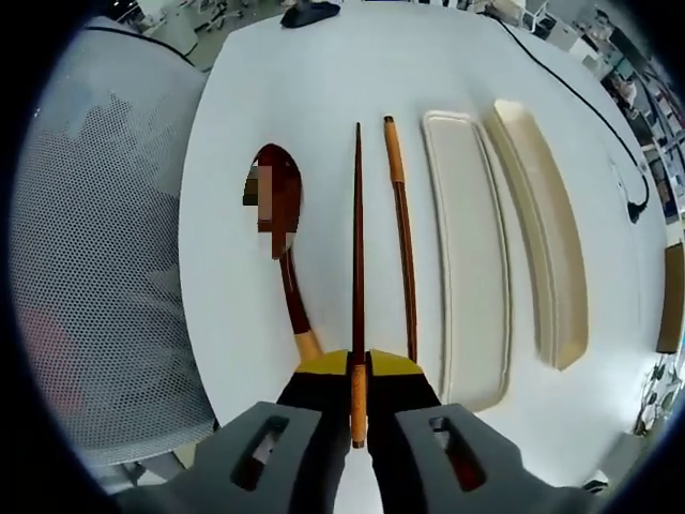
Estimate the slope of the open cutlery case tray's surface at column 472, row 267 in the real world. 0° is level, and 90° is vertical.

0 deg.

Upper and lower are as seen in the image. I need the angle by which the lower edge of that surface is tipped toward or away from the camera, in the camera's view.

Toward the camera by 7 deg.

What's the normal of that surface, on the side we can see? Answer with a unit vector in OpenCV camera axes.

(-0.08, -0.15, -0.99)

